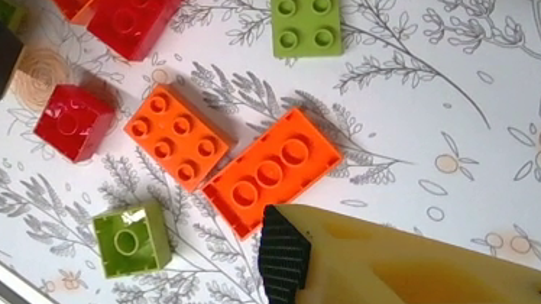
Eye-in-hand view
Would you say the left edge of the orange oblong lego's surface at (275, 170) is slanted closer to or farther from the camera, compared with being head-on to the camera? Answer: farther
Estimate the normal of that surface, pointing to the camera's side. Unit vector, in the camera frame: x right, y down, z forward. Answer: (-0.20, 0.10, -0.97)
